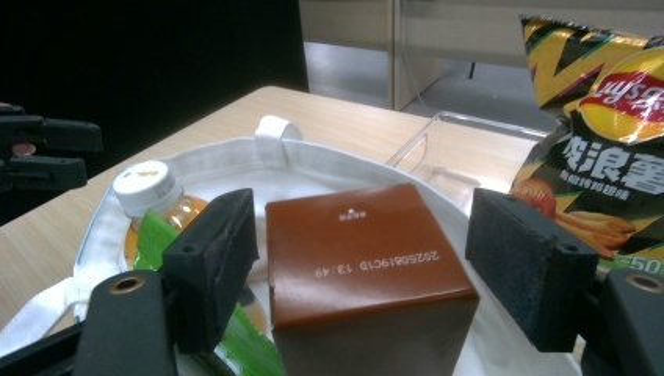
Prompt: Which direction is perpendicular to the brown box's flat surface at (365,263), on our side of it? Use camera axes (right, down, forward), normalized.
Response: [-0.06, -0.75, -0.66]

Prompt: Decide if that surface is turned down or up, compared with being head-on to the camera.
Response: up

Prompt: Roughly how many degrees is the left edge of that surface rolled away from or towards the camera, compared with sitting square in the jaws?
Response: 4° away from the camera

